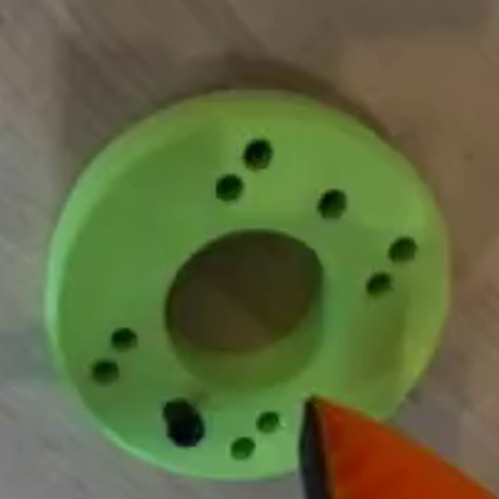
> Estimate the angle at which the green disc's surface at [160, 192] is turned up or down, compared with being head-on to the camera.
19° down
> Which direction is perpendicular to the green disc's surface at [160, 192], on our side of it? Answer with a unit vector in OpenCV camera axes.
x=0.20, y=0.38, z=-0.91
